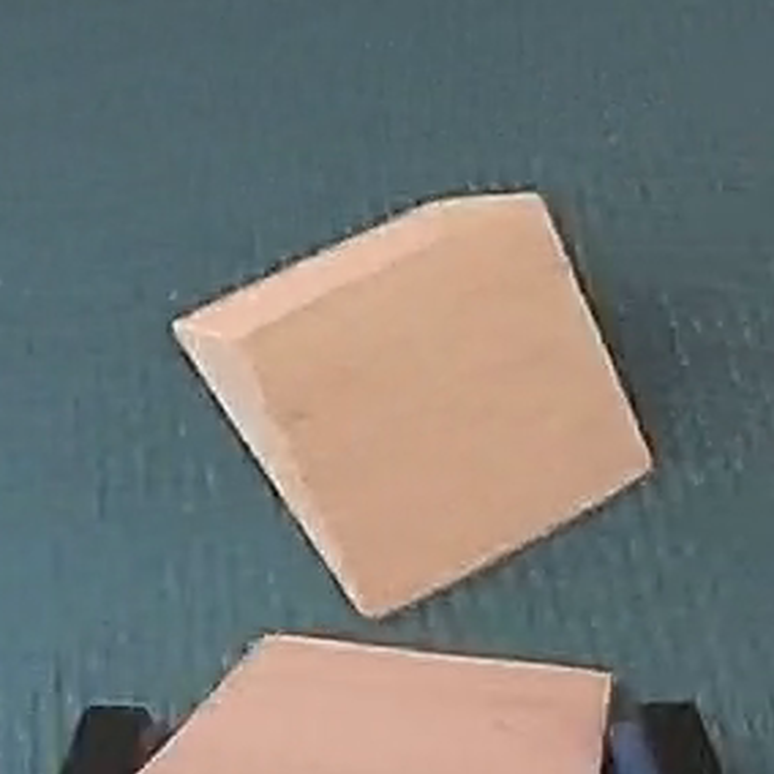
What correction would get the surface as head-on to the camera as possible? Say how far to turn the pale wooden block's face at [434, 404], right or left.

turn it 18° left

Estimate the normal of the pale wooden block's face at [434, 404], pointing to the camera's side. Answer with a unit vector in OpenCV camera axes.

[0.28, 0.09, -0.95]

